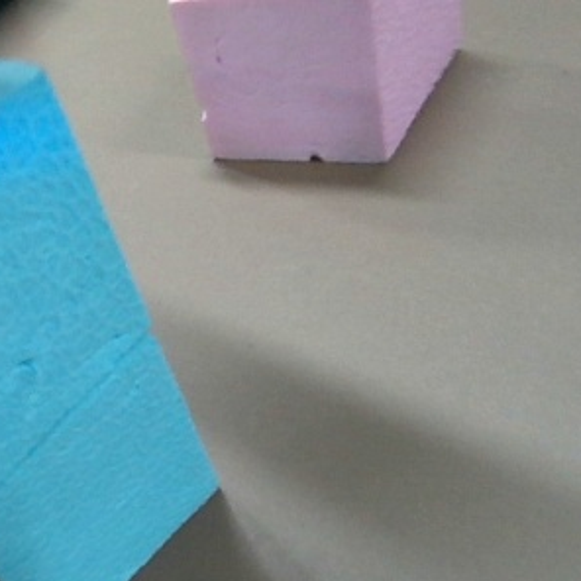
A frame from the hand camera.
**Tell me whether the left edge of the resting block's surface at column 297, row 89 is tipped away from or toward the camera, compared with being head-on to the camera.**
Away

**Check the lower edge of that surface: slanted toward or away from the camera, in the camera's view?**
Away

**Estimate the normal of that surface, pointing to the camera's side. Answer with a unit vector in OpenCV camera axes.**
[-0.39, 0.68, -0.62]

